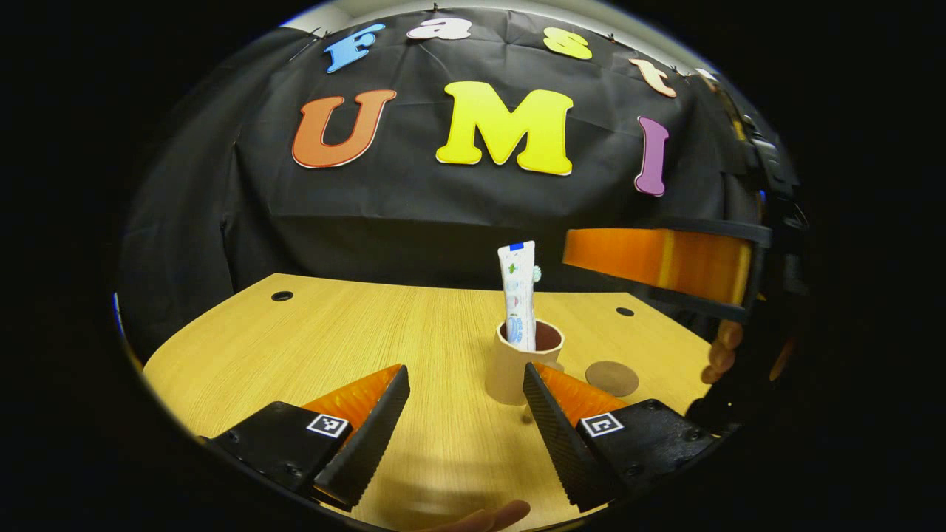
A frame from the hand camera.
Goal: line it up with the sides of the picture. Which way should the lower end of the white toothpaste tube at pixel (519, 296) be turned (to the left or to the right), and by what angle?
Turn it left by 1°
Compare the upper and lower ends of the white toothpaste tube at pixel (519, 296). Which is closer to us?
Upper
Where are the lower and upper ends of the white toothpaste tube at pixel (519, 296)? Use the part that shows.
(519, 350) and (517, 241)
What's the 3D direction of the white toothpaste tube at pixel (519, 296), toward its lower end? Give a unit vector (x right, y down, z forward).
[0.06, 0.99, 0.09]
